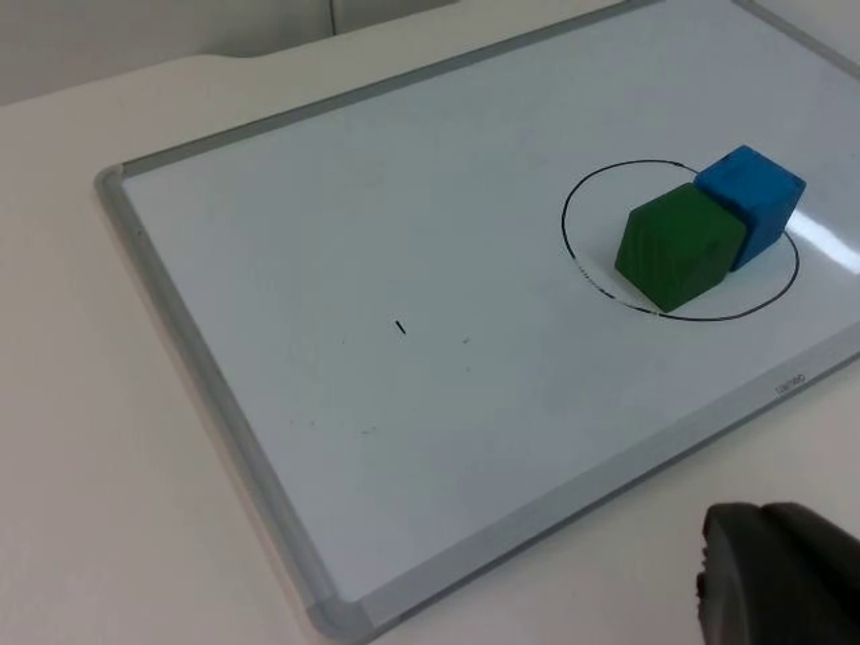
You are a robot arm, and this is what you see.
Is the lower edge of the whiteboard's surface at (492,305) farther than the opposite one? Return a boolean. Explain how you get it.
Normal (right, down, forward): [0.00, -0.66, -0.75]
Result: false
